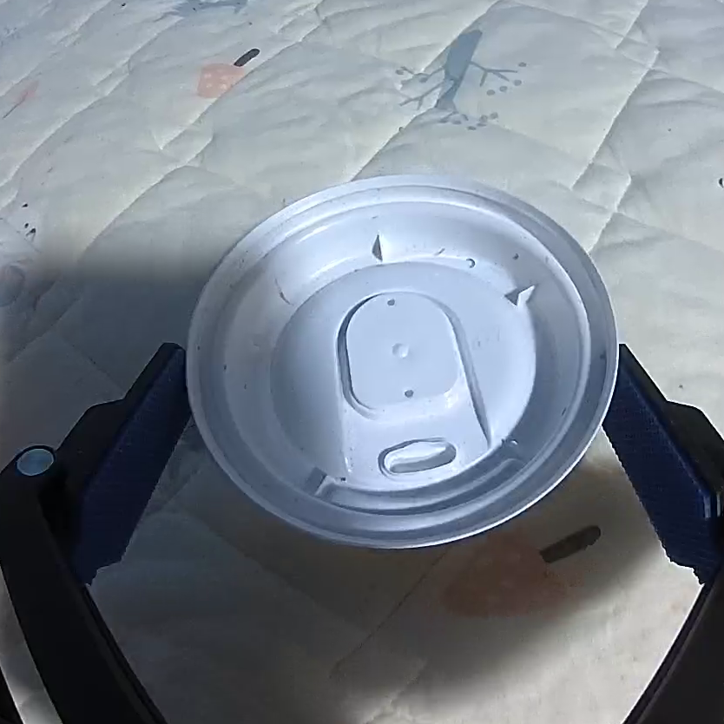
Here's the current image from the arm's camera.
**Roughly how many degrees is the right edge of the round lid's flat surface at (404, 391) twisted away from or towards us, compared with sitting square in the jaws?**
towards by 8°

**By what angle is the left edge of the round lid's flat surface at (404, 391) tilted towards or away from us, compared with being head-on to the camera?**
away by 7°

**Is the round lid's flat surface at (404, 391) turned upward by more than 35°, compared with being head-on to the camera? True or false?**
false

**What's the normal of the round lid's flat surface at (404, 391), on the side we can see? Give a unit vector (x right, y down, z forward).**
x=-0.18, y=-0.42, z=-0.89

